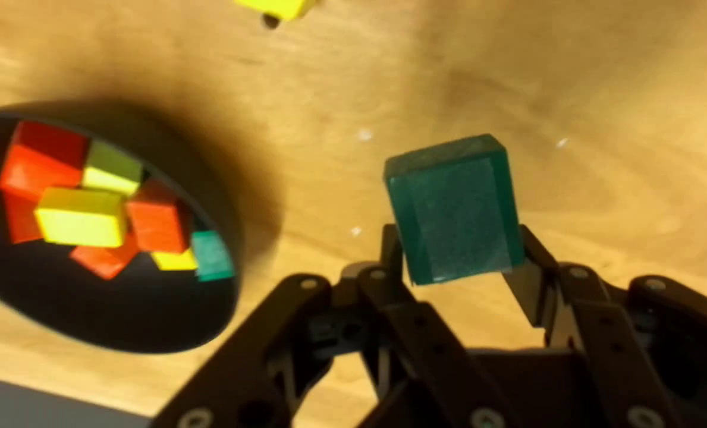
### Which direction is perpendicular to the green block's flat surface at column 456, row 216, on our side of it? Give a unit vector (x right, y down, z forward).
(-0.06, 0.31, -0.95)

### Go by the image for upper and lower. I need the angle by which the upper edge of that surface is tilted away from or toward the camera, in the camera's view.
toward the camera by 19 deg

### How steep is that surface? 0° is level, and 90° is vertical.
19 deg

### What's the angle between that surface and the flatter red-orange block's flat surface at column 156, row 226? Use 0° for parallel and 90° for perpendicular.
18 deg

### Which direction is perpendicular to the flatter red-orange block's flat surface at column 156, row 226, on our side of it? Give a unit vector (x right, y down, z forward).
(-0.08, 0.58, -0.81)

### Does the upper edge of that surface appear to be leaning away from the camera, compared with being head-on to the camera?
no

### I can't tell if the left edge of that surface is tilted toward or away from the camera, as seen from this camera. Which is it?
away from the camera

